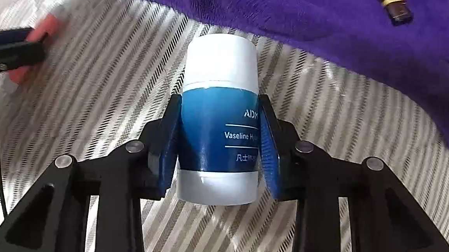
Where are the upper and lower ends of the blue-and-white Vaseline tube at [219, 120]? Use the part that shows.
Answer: [220, 33] and [218, 205]
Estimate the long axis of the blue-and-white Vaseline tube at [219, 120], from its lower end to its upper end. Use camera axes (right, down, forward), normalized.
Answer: (0.00, -1.00, 0.07)
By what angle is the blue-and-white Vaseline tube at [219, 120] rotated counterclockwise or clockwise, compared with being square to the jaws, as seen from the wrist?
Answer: 1 deg clockwise
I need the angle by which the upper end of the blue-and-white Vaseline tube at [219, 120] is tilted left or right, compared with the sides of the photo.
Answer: 1 deg right
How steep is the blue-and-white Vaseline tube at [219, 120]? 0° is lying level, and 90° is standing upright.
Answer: 1 deg
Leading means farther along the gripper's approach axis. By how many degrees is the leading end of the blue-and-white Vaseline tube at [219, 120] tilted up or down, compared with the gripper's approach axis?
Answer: 50 deg up
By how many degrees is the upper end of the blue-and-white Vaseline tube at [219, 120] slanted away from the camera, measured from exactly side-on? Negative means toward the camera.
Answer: 6
